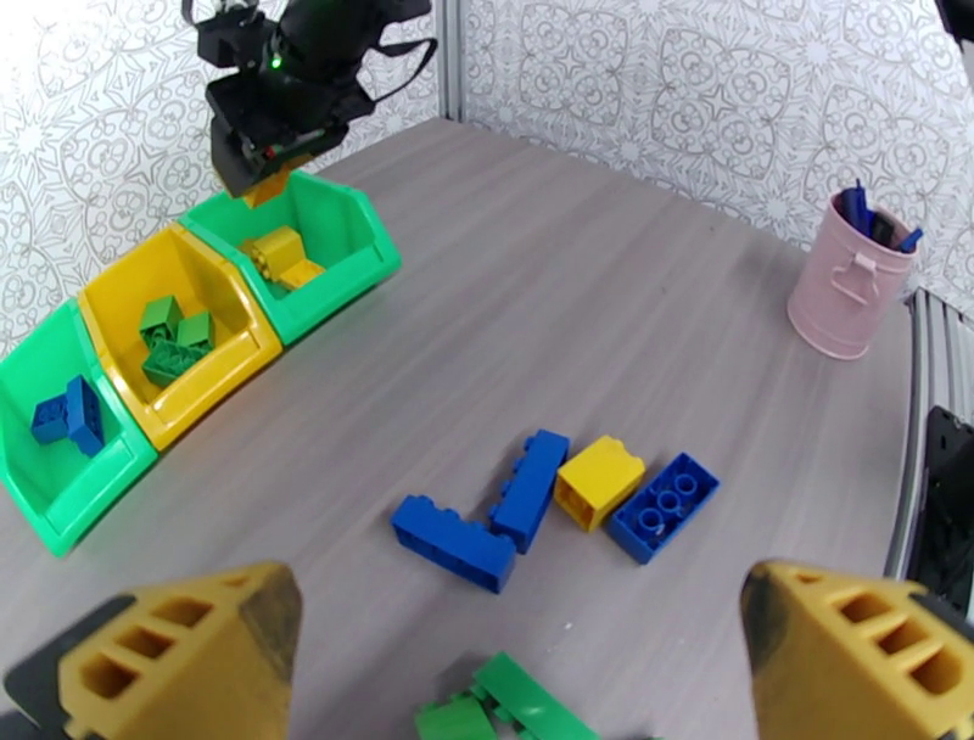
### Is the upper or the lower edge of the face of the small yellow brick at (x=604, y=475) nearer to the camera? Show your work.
Normal (right, down, forward): x=-0.02, y=-0.64, z=-0.77
Result: lower

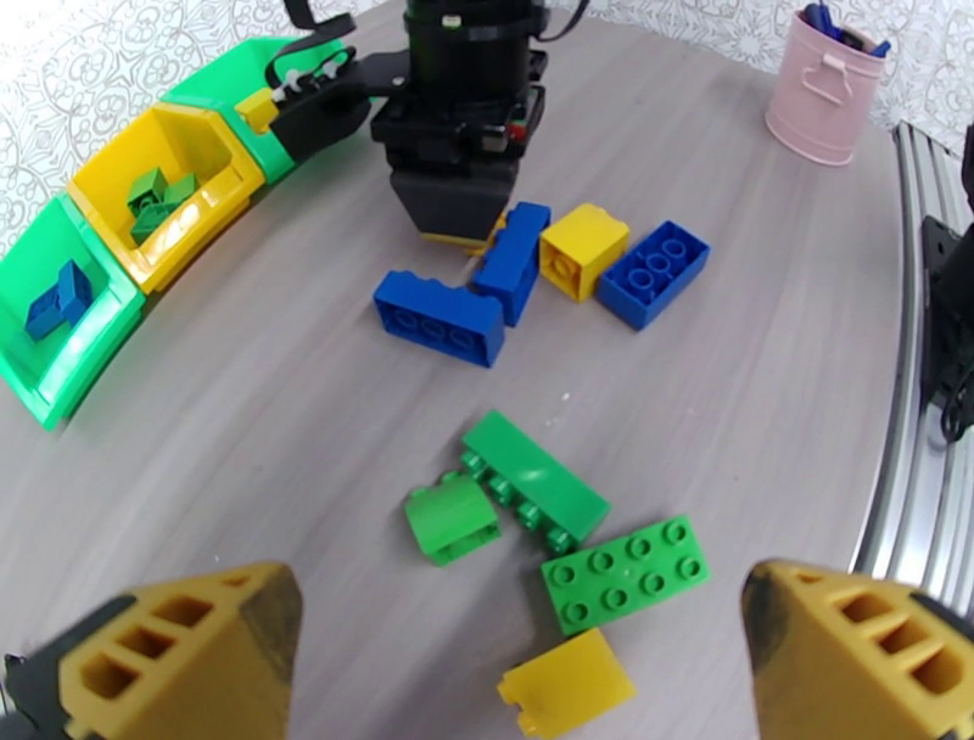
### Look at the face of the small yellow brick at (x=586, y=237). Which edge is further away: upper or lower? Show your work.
Normal (right, down, forward): x=-0.07, y=-0.47, z=-0.88
Result: upper

